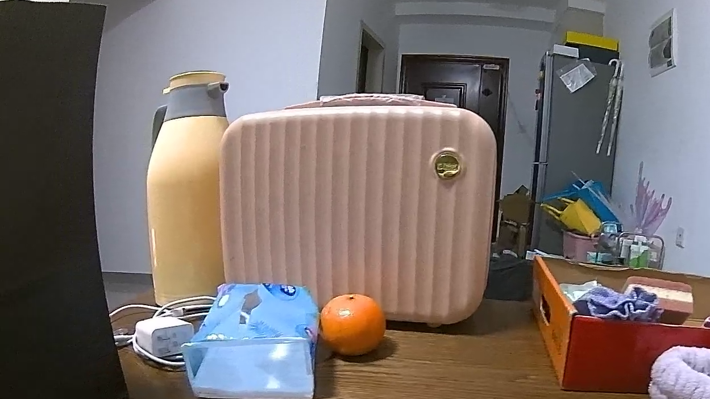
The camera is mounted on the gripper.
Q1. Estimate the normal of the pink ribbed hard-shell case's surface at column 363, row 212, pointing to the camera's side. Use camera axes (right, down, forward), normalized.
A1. x=-0.25, y=0.09, z=-0.96

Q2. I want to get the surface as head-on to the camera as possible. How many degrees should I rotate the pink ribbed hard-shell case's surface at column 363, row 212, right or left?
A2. turn it right by 14°

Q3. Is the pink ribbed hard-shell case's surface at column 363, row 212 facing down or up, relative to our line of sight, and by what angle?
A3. down by 7°

